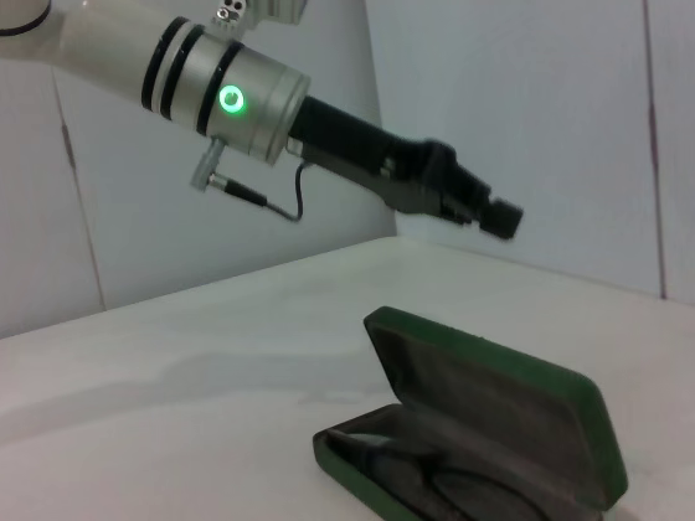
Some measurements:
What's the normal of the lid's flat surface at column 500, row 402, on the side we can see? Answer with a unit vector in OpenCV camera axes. (-0.74, 0.52, -0.42)
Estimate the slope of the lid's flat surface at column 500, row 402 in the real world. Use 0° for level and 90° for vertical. 73°
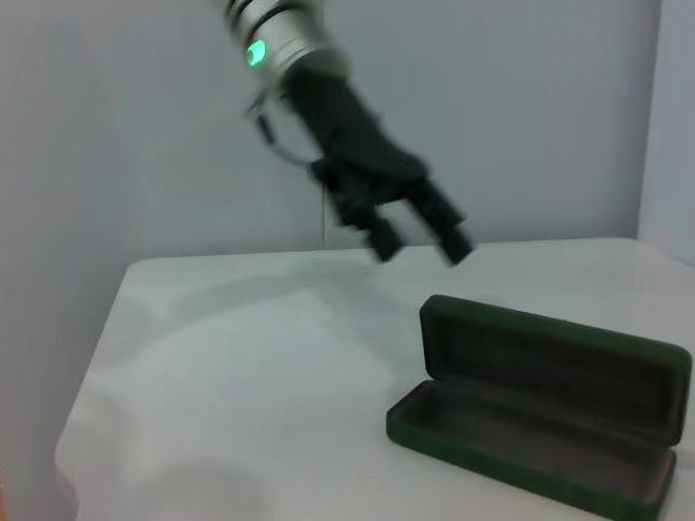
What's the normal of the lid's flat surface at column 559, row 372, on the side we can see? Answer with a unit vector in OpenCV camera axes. (-0.51, 0.39, -0.77)
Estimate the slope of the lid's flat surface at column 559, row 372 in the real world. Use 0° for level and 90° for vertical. 83°
